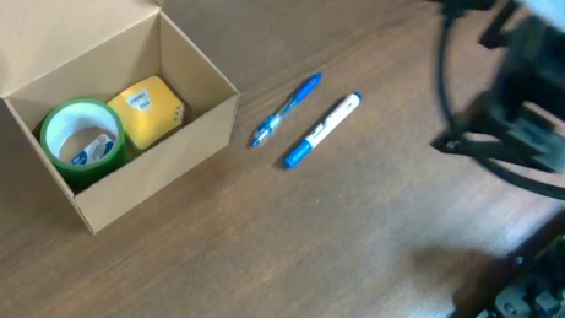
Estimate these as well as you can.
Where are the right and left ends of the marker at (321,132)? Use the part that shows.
(359,93) and (285,167)

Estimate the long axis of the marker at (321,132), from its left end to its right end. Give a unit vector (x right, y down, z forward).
(0.61, -0.61, 0.51)

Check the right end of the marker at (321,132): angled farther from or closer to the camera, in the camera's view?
Farther from the camera.

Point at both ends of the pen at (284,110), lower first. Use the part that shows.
(251,144) and (321,74)

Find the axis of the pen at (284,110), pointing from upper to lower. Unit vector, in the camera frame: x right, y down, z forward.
(-0.60, 0.64, -0.49)

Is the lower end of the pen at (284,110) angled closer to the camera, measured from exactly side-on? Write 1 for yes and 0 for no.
1

